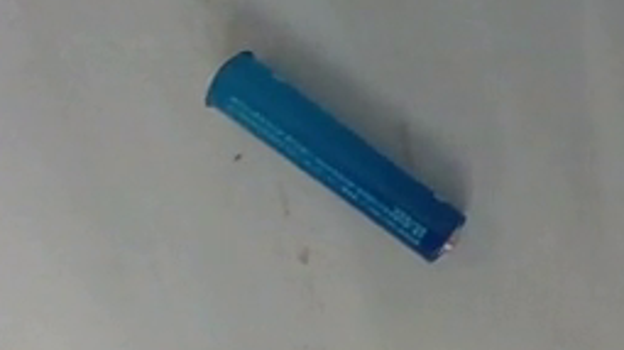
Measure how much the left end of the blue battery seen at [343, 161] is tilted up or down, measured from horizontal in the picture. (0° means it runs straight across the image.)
37° up
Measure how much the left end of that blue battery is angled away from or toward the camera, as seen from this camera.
14° away
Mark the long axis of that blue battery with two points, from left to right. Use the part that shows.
[221, 68] and [452, 244]
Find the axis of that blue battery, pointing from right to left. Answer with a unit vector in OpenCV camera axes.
(-0.76, -0.59, 0.25)
